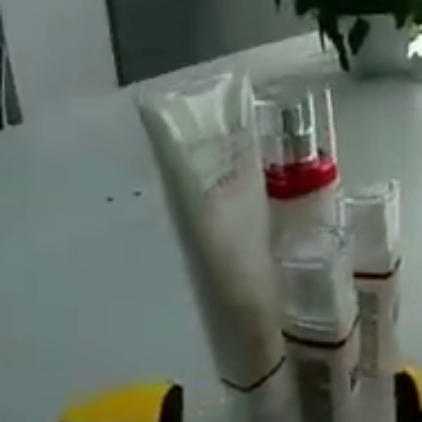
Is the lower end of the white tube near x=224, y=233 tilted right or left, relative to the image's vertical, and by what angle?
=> 11 deg right
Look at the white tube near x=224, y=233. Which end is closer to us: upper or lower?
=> upper
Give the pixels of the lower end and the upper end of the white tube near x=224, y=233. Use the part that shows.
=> x=256, y=388 and x=198, y=77
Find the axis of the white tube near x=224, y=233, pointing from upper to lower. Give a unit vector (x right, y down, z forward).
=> [0.17, 0.91, 0.38]
